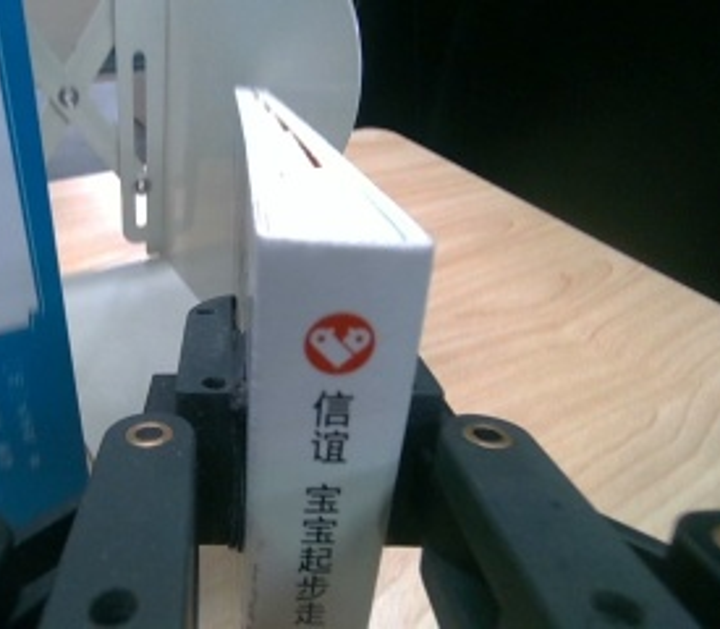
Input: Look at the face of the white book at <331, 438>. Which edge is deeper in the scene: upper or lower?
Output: lower
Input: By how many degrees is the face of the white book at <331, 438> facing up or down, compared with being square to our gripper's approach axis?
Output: 8 deg down
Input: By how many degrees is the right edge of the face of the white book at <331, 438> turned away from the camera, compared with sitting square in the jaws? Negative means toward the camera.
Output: -2
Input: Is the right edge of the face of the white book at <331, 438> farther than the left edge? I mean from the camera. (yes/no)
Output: yes
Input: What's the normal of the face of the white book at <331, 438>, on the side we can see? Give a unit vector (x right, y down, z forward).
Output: x=0.18, y=0.42, z=-0.89
